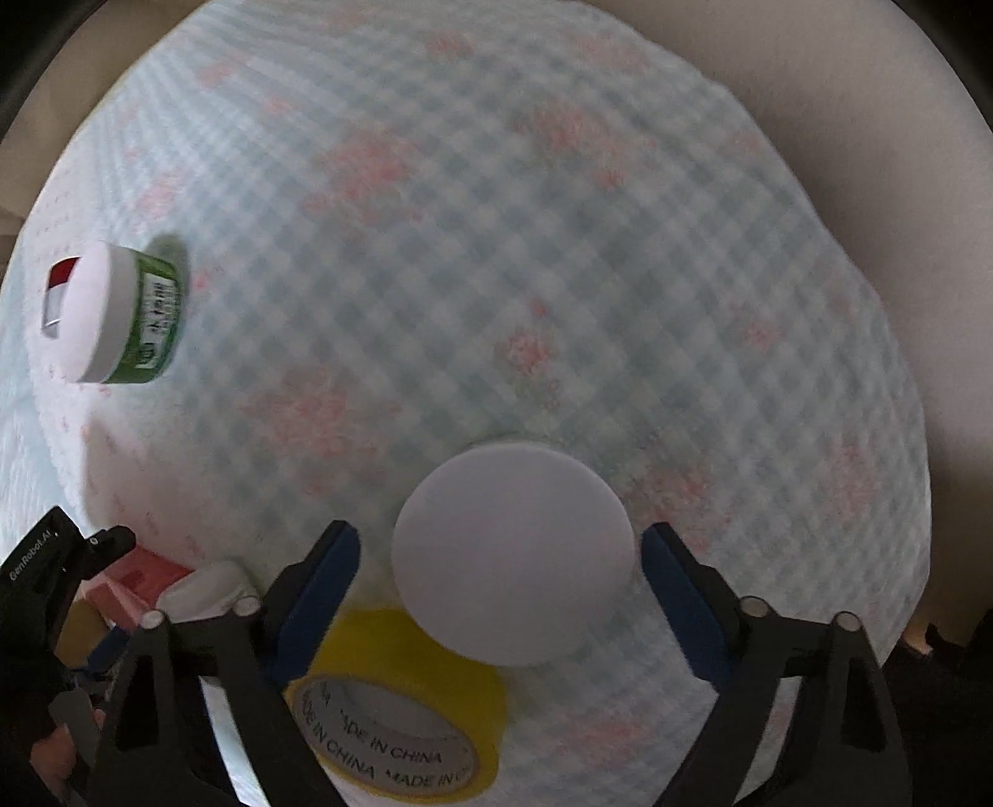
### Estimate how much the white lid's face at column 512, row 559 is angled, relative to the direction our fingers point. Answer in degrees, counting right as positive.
-2

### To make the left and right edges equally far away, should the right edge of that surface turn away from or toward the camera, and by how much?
0 degrees

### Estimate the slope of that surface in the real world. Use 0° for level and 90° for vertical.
2 degrees

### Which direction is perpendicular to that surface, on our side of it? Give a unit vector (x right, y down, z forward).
x=-0.04, y=0.04, z=-1.00

